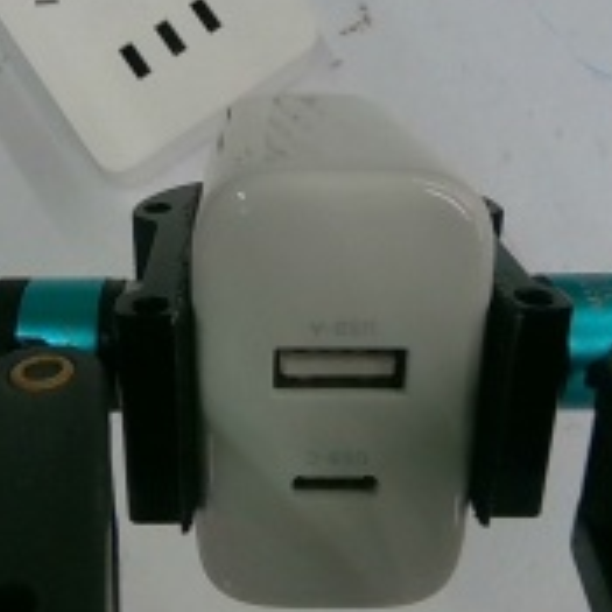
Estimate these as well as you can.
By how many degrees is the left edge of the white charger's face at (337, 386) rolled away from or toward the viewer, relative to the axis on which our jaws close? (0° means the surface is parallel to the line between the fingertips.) 1° away
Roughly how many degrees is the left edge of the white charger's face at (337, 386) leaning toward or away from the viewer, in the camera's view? 8° toward
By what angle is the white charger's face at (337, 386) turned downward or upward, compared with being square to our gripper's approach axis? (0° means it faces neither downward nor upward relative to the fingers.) 1° up
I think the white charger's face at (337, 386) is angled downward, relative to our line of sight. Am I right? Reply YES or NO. YES
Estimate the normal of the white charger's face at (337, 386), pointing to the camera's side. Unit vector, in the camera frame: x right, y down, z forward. [0.09, 0.41, -0.91]
